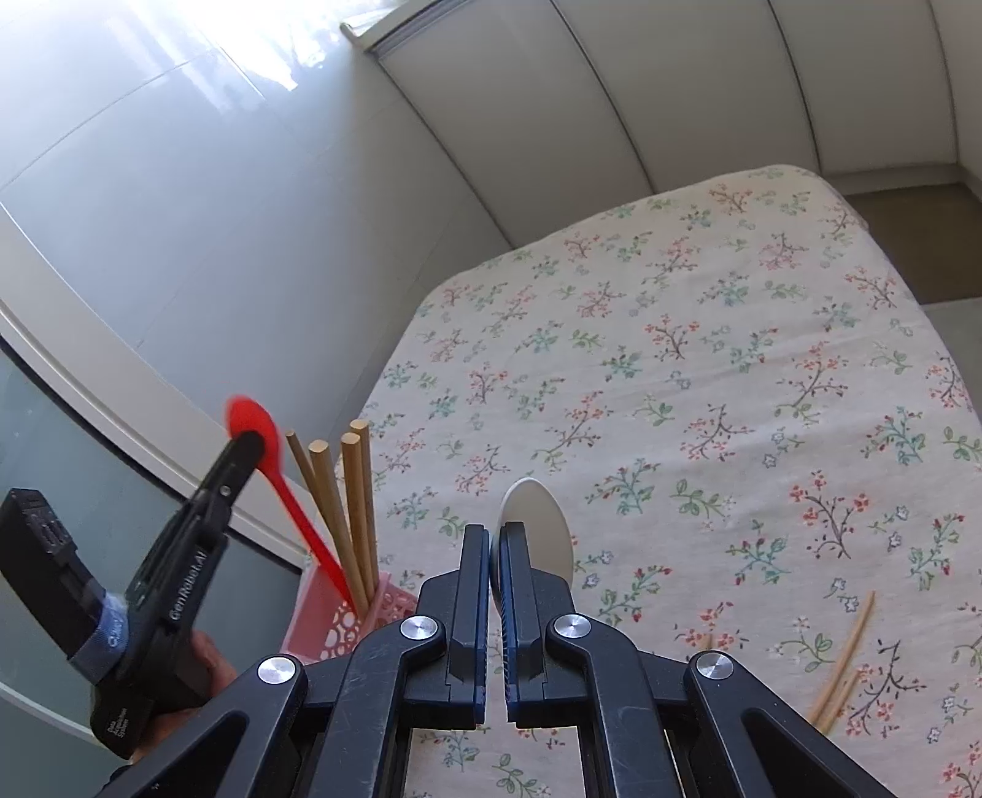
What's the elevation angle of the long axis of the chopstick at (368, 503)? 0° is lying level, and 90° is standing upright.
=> 49 degrees.
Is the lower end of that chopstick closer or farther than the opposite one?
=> Farther.
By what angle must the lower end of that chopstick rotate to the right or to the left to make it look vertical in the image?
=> Turn it left by 4 degrees.
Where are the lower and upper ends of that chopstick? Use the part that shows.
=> (376, 588) and (364, 419)
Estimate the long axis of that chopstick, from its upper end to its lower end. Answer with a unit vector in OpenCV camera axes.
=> x=-0.12, y=0.86, z=0.50
